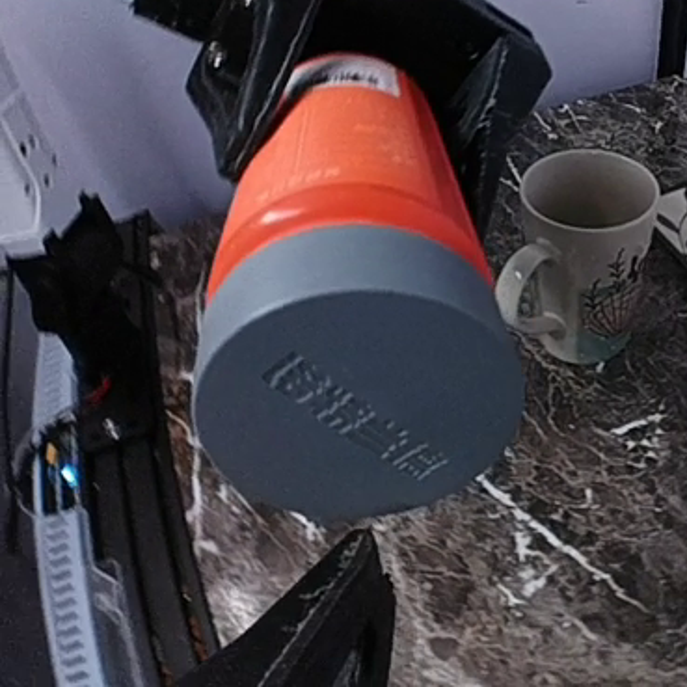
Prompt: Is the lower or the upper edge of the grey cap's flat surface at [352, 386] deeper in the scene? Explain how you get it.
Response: Normal (right, down, forward): [0.03, 0.63, -0.78]
Result: The lower edge

